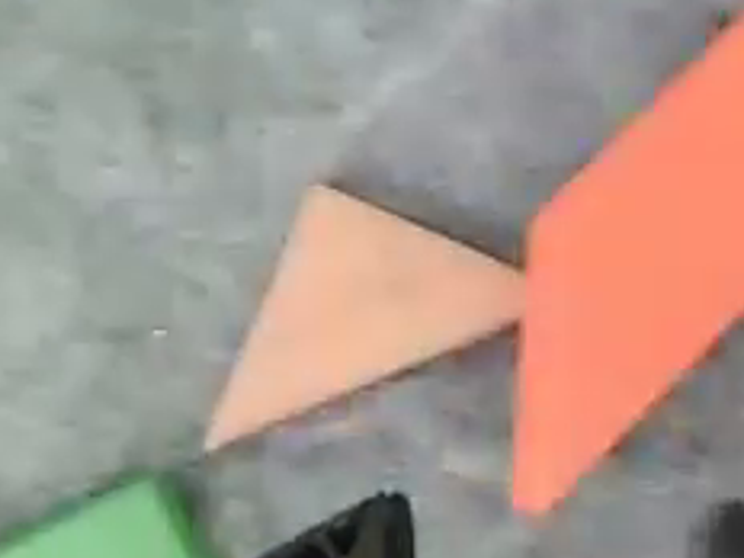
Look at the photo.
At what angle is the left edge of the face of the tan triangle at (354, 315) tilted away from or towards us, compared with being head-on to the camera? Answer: 1° away from us
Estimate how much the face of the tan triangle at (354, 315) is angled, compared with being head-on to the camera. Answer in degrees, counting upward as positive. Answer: -10
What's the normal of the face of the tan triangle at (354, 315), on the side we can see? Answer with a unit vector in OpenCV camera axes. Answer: [0.00, 0.15, -0.99]
